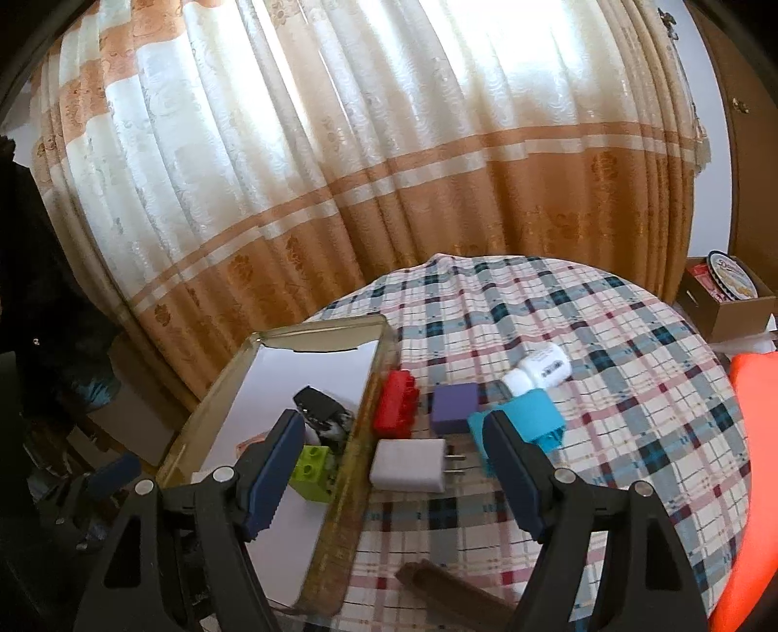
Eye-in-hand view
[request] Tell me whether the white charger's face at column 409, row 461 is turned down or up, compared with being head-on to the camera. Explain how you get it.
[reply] Normal (right, down, forward): [-0.29, -0.79, -0.54]
Result: Up.
